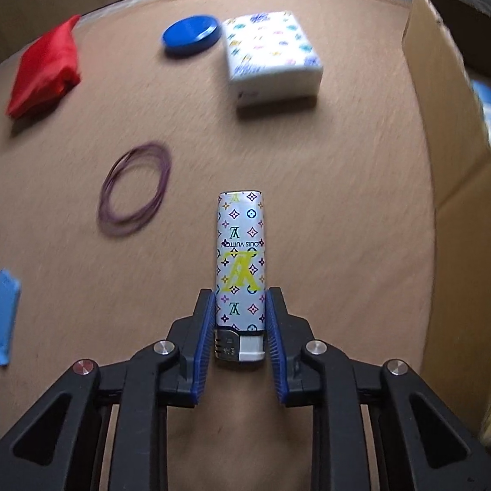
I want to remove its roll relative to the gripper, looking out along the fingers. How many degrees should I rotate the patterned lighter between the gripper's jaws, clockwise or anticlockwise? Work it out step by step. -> Ends: upper (240, 190); lower (240, 361)
Axis, lower to upper (right, down, forward): x=0.00, y=-0.97, z=0.26
Fingers: x=-0.03, y=-0.31, z=0.95
Result: 0°
